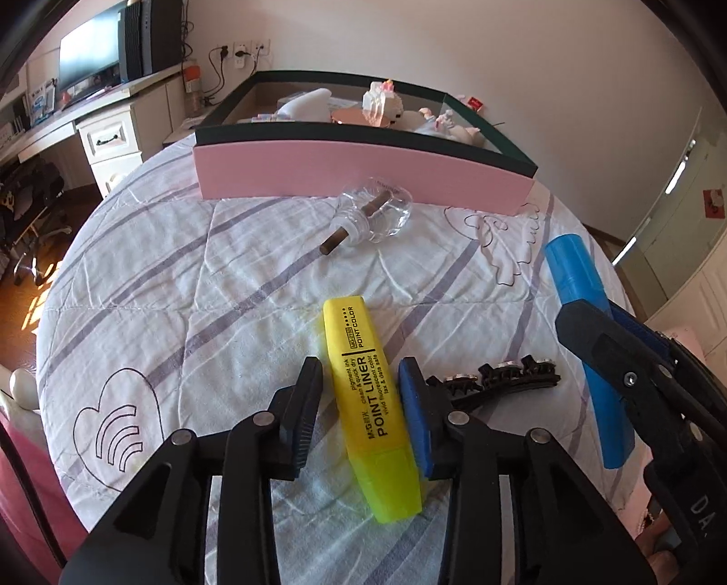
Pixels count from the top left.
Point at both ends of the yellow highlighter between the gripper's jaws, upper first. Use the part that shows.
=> (341,296) and (400,519)
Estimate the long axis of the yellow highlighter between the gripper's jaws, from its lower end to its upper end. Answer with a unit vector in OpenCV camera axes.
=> [-0.24, -0.76, 0.61]
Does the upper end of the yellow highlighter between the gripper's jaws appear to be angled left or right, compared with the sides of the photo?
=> Left.
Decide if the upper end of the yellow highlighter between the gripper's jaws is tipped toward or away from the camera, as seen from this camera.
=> Away from the camera.
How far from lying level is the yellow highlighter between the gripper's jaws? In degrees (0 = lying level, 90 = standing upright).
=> 3°.
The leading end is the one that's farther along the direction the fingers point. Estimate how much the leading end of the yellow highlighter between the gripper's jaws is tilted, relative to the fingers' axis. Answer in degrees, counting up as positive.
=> 36
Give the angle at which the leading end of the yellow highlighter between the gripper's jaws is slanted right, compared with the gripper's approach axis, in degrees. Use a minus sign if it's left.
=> -16
